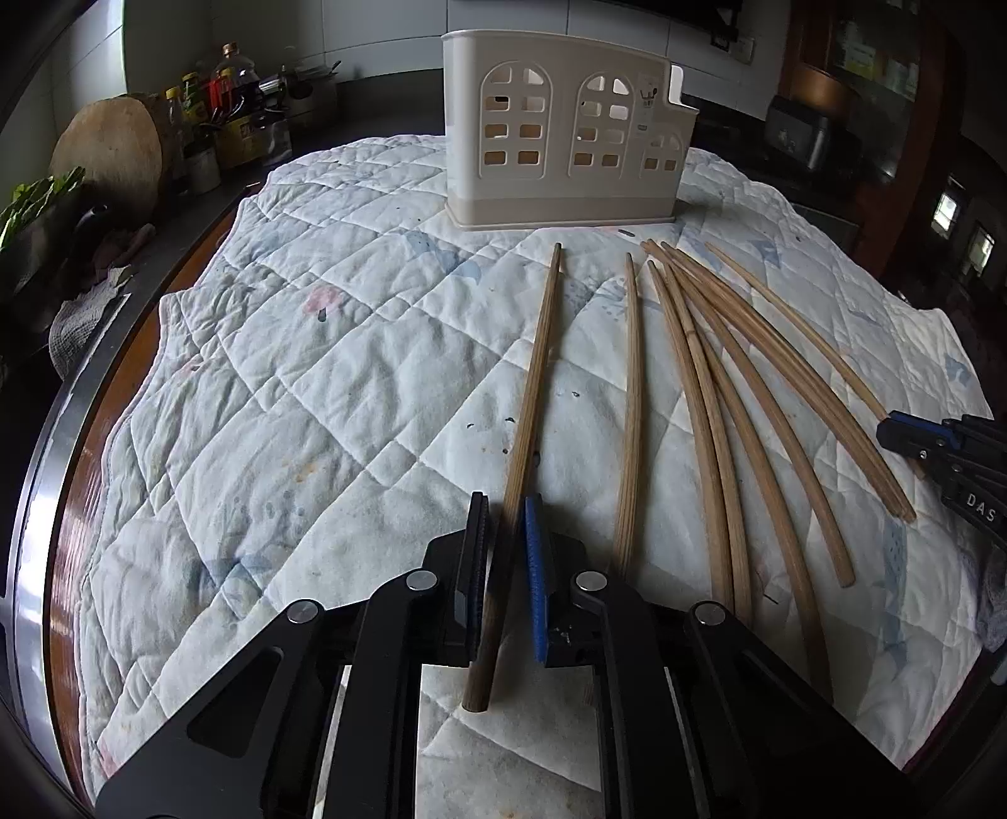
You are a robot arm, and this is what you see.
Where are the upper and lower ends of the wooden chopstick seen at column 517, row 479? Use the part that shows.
column 557, row 243 and column 472, row 711
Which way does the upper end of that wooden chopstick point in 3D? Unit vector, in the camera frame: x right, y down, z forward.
x=0.18, y=-0.78, z=0.60
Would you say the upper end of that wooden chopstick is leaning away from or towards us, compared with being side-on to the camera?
away
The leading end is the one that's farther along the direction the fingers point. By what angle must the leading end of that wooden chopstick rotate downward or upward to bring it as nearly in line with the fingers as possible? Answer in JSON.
{"turn": "down", "degrees": 37}
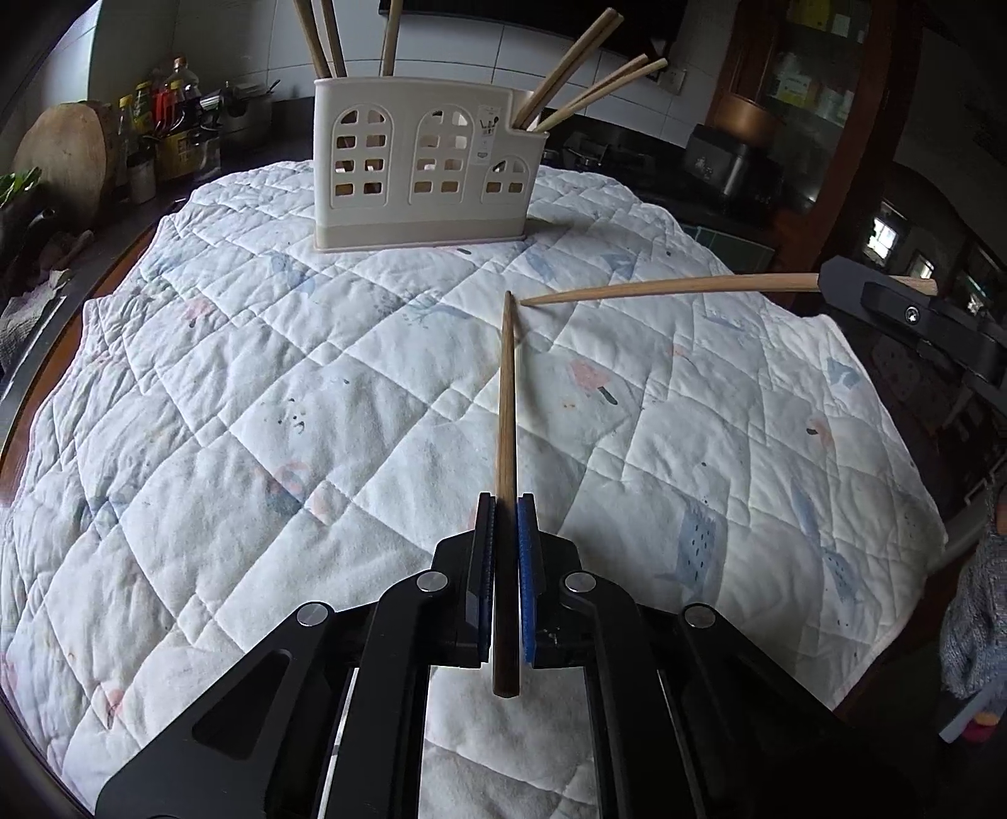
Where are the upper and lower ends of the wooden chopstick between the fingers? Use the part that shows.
column 508, row 291 and column 504, row 697
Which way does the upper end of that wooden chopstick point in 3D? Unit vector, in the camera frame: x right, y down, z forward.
x=0.01, y=-0.59, z=0.80
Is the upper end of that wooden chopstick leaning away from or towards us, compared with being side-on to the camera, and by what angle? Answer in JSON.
{"direction": "away", "degrees": 57}
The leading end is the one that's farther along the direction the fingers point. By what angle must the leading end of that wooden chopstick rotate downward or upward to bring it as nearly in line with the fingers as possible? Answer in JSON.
{"turn": "down", "degrees": 21}
